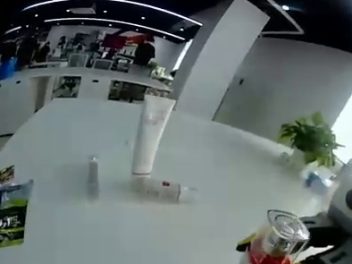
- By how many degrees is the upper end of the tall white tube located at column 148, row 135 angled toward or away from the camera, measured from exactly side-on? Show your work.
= Ends: upper column 161, row 96; lower column 139, row 176
Axis, lower to upper (right, down, forward): (0.29, -0.92, -0.27)
Result: Toward by 20 deg.
